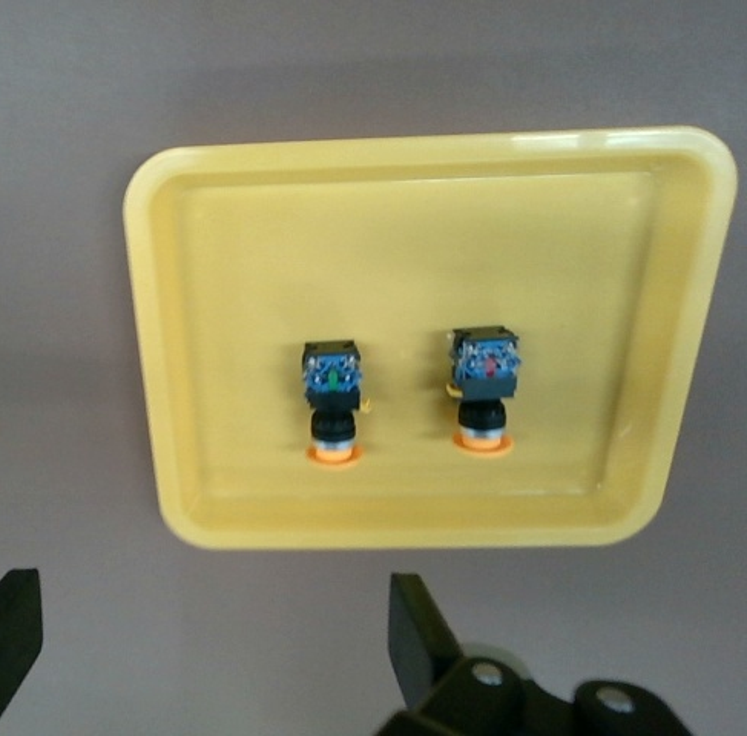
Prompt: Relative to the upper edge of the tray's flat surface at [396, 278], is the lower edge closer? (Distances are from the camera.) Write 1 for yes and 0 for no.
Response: 0

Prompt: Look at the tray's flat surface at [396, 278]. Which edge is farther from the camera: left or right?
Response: The right edge.

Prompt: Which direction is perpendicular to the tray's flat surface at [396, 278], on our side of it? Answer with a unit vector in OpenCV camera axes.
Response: [0.13, 0.36, -0.92]

